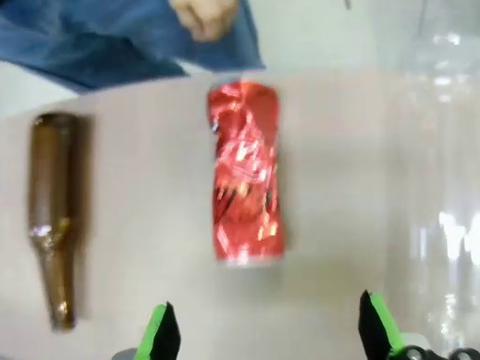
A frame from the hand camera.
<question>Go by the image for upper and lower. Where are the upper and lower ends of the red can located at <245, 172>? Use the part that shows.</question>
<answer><245, 80> and <246, 264></answer>
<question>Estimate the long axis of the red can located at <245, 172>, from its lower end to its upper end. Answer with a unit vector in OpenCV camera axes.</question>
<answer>[-0.01, -0.99, 0.11]</answer>
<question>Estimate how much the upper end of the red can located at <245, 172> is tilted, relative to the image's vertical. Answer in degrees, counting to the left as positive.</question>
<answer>0</answer>
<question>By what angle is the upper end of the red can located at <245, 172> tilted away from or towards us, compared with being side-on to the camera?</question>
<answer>8° away</answer>
